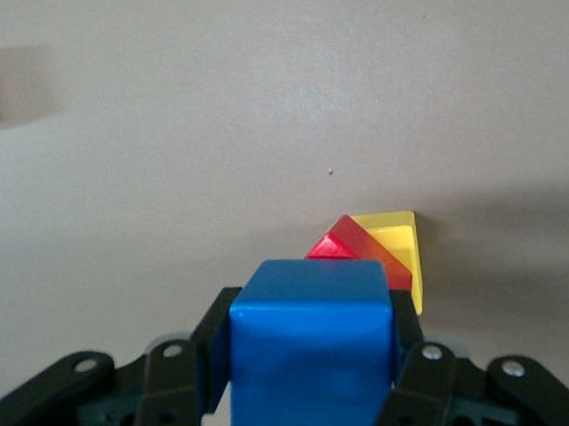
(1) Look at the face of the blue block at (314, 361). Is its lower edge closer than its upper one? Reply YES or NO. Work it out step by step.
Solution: Normal (right, down, forward): [-0.14, 0.14, -0.98]
Result: NO
